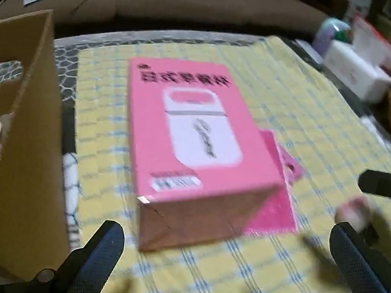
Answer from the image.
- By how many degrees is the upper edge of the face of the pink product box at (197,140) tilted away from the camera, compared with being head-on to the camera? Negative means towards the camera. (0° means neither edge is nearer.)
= 41
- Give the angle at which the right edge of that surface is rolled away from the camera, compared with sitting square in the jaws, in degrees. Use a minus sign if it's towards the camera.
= 17
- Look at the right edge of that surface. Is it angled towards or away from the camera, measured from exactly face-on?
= away
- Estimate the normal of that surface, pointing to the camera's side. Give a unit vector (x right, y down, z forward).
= (0.22, -0.62, -0.75)
